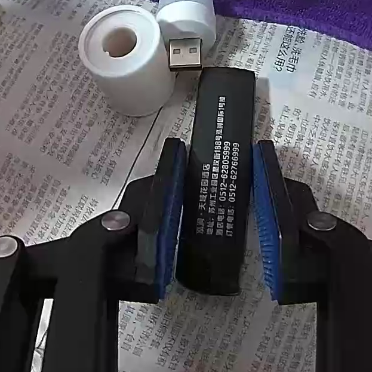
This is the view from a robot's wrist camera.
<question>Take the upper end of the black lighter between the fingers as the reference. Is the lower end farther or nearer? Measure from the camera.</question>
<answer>nearer</answer>
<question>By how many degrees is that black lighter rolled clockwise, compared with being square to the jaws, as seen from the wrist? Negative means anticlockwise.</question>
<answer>6</answer>
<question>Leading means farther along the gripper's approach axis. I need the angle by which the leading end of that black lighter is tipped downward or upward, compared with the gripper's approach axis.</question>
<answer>46 deg up</answer>
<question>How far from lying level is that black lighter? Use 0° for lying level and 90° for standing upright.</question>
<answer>3 deg</answer>
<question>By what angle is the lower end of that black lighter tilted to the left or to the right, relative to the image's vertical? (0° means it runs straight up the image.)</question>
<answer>5 deg left</answer>
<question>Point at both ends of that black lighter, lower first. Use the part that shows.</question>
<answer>(209, 295) and (227, 67)</answer>
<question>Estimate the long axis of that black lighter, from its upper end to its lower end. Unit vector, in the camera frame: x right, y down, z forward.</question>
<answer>(-0.10, 0.98, -0.16)</answer>
